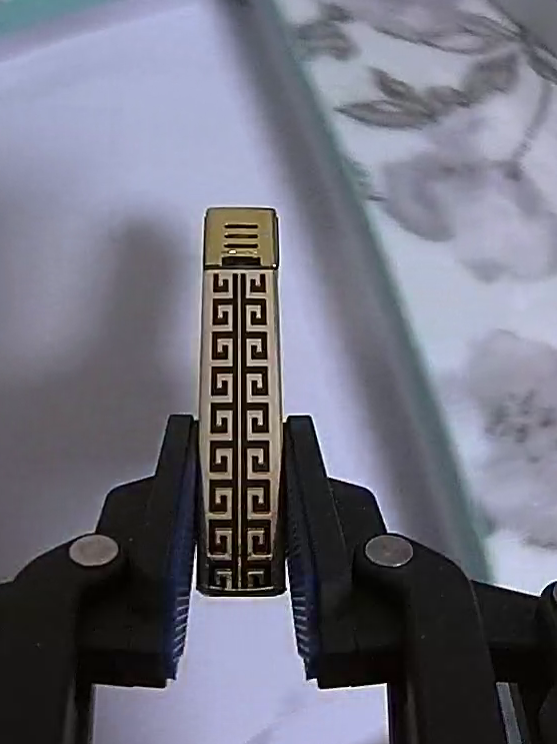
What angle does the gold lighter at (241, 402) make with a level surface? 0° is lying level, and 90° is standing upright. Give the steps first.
Ends: upper (241, 208); lower (240, 595)
Axis, lower to upper (right, down, forward): (-0.03, -0.93, 0.36)
Up: (0.01, -0.22, -0.97)
Result: 9 degrees
